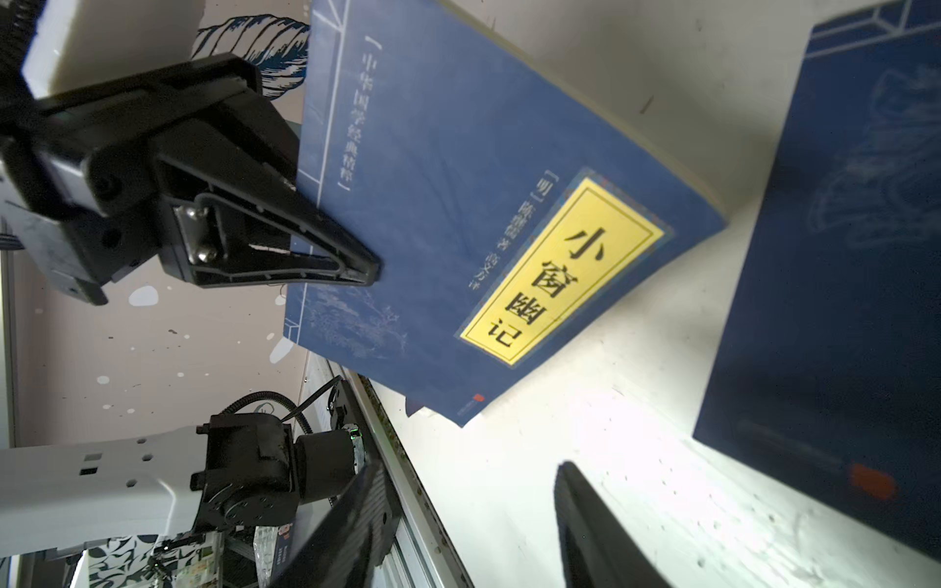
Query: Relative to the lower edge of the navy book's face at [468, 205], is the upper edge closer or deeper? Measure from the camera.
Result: Closer
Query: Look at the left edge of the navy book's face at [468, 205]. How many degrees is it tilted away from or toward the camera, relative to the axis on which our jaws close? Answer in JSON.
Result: {"direction": "away", "degrees": 16}
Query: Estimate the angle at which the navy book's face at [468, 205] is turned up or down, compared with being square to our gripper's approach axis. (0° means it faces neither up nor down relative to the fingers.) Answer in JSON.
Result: {"direction": "down", "degrees": 16}
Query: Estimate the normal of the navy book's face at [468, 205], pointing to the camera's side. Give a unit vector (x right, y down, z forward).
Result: x=-0.27, y=0.66, z=-0.70
